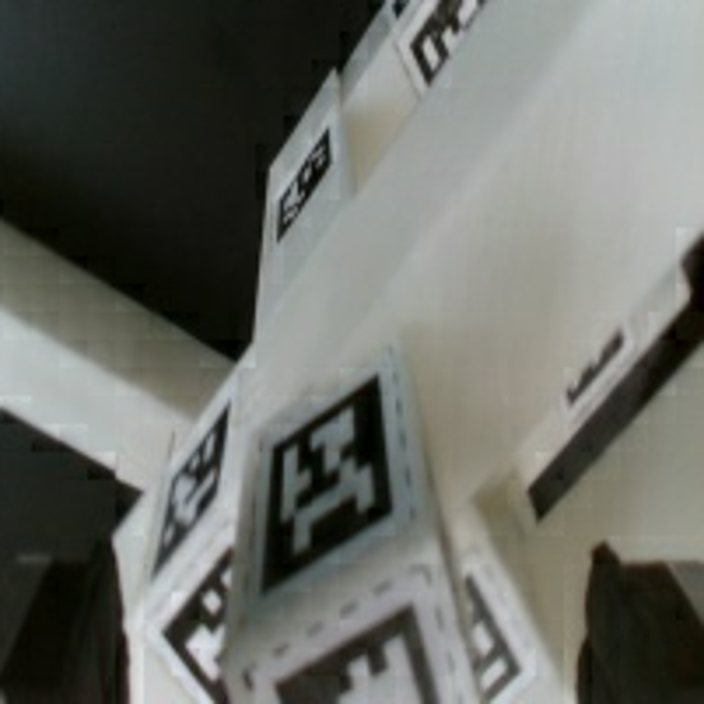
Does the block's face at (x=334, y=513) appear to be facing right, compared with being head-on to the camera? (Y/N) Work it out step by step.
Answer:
Normal (right, down, forward): [-0.39, -0.79, -0.48]
Result: N
